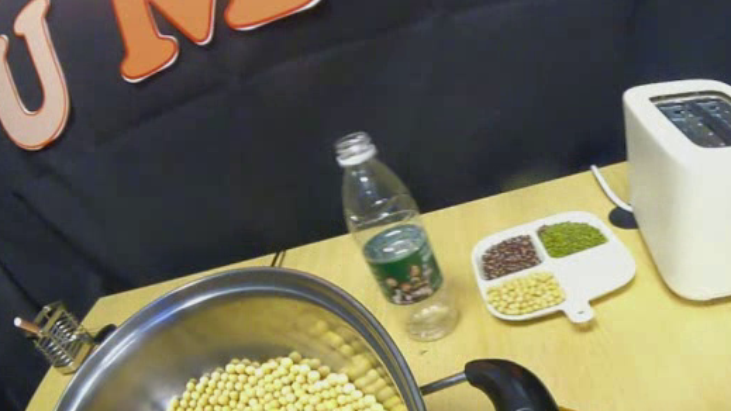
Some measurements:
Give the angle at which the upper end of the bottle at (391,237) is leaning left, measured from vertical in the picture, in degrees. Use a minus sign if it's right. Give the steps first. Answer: Ends: upper (348,134); lower (438,338)
Result: 24
